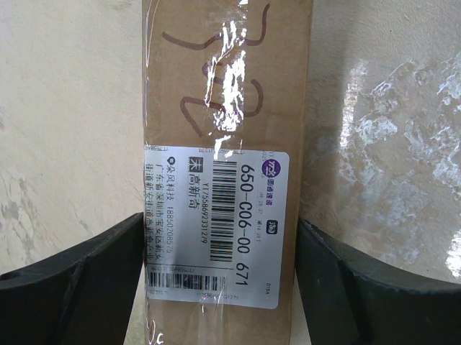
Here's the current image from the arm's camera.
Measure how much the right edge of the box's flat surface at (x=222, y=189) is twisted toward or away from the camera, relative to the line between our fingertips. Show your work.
Normal (right, down, forward): x=-0.09, y=0.07, z=-0.99
Line between the fingertips: x=1.00, y=0.00, z=0.00
Result: 5 degrees toward the camera

